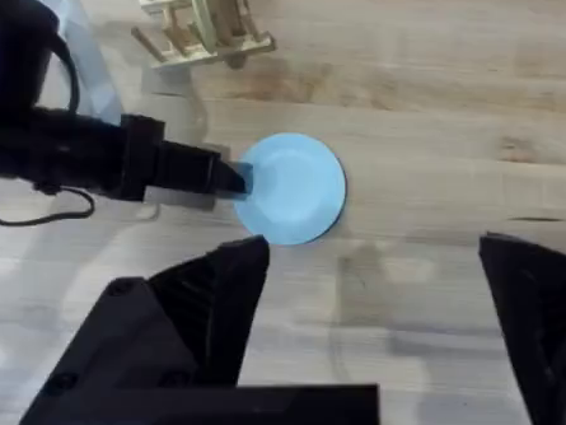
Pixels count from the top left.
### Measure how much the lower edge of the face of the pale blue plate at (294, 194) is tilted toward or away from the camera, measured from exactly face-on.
8 degrees toward

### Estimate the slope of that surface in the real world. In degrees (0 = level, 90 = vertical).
2 degrees

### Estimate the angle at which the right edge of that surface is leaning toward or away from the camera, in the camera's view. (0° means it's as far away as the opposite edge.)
11 degrees toward

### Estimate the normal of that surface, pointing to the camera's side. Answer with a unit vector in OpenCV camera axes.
(-0.21, -0.10, -0.97)

